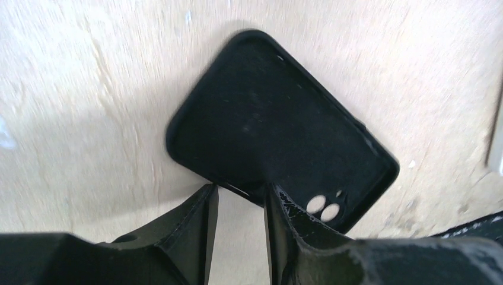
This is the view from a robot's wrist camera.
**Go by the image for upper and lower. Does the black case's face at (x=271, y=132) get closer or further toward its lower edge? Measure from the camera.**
further

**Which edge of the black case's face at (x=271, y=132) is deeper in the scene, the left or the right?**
right

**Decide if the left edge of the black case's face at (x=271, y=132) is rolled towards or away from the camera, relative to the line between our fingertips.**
towards

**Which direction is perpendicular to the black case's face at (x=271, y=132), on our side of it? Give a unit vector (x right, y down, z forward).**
[0.26, 0.43, -0.87]

